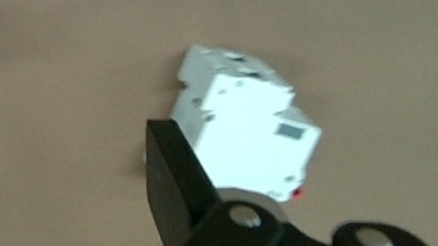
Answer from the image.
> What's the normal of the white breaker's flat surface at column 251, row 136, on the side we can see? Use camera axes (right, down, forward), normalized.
(0.37, 0.48, -0.79)
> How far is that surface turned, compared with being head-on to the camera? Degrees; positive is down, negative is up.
33
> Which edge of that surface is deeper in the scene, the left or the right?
Right
